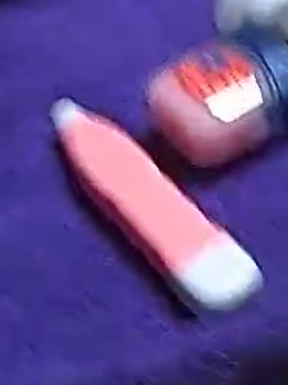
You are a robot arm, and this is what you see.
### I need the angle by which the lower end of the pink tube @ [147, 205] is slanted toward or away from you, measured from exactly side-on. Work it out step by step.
Ends: lower [243, 306]; upper [56, 103]
Axis, upper to lower (right, down, forward): x=0.50, y=0.52, z=-0.69
Result: toward me by 45 deg

